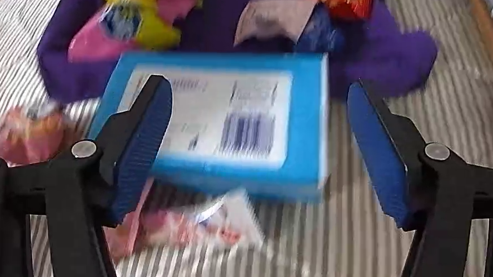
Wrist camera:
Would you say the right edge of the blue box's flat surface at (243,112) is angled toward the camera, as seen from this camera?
Yes
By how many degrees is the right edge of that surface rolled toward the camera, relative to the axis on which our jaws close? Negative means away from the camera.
7
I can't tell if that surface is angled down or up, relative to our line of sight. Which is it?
Up
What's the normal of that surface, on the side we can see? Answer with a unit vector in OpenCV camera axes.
[-0.16, -0.39, -0.91]
